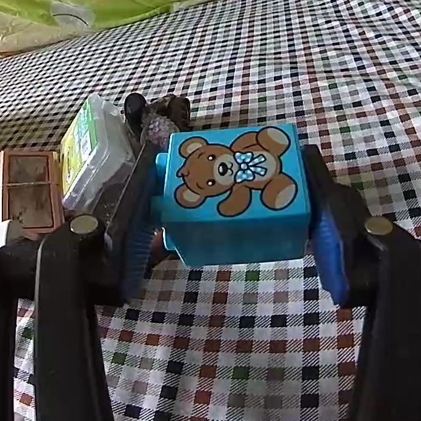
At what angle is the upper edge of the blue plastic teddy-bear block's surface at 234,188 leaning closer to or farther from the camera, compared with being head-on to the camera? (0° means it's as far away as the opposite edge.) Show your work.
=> Normal (right, down, forward): x=-0.14, y=-0.46, z=-0.88
Result: 31° farther
